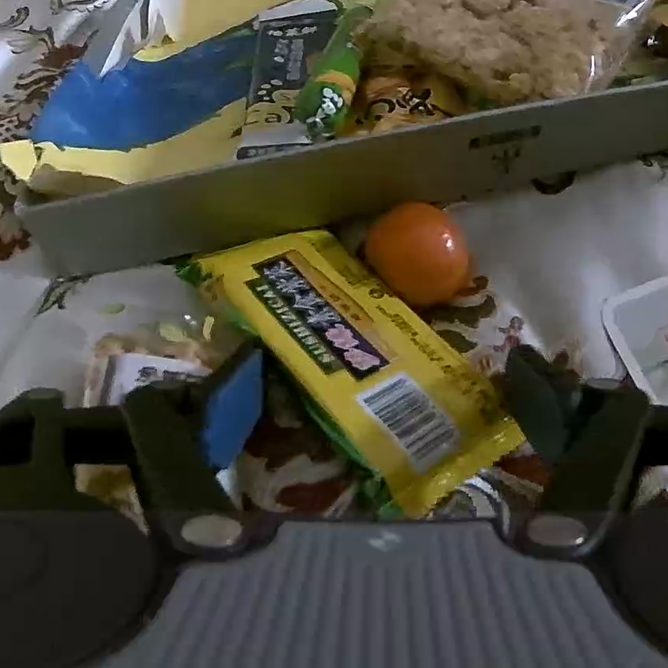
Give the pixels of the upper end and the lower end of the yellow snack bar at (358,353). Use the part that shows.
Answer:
(235,220) and (486,479)
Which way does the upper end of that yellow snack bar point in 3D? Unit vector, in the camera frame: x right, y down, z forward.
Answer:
[-0.58, -0.62, 0.53]
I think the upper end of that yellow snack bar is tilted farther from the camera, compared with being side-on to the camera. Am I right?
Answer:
yes
